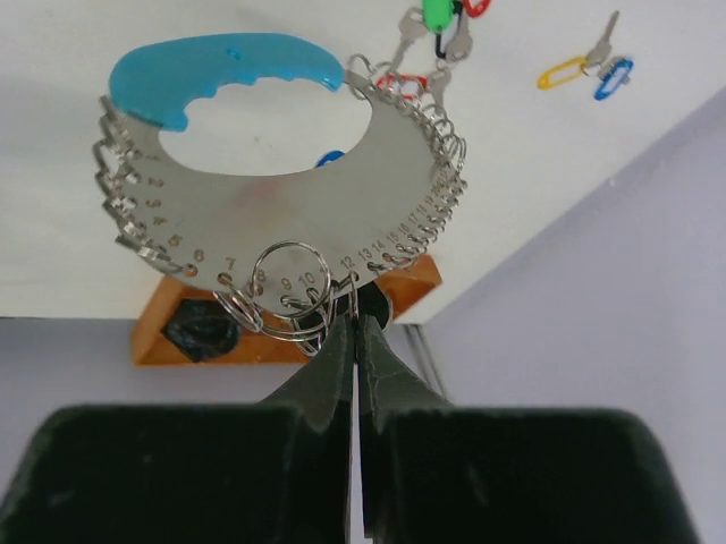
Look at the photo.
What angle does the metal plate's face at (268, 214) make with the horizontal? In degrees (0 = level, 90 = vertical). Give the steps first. Normal (right, down, forward): (0.46, -0.50, -0.74)
Up: (0.29, 0.82, -0.49)
Result: 85 degrees
